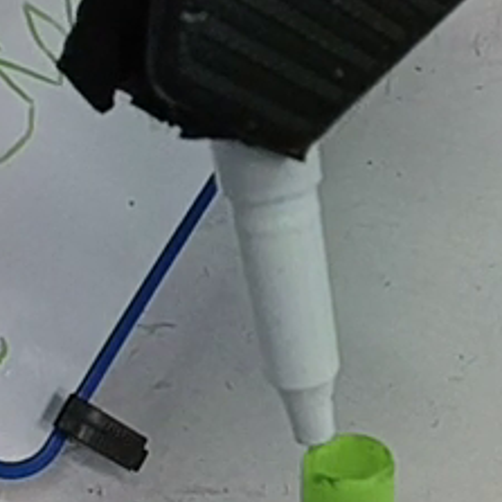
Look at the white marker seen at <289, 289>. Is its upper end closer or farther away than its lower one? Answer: closer
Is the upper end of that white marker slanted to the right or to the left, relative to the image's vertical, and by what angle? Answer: 9° left
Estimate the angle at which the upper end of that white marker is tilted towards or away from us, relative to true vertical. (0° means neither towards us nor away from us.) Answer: 21° away
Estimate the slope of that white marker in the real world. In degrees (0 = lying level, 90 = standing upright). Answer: 67°
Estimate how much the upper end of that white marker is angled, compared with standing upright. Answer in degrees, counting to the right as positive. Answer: 9
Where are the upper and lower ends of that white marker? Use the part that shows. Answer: <265, 133> and <315, 443>
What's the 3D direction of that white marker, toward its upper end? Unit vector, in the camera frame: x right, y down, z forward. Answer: (-0.15, -0.82, -0.55)
